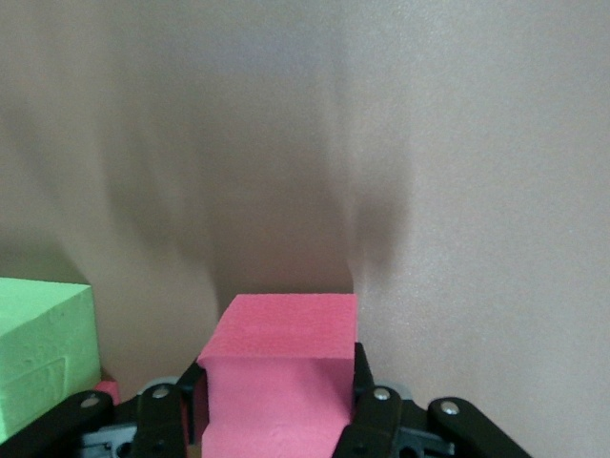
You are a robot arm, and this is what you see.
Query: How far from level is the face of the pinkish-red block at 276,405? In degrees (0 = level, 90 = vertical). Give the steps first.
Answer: Normal (right, down, forward): (-0.07, 0.16, -0.98)
Up: (-0.11, 0.23, -0.97)
Result: 5°
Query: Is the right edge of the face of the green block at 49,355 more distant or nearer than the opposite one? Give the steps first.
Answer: Normal (right, down, forward): (0.99, 0.07, -0.12)
Result: more distant
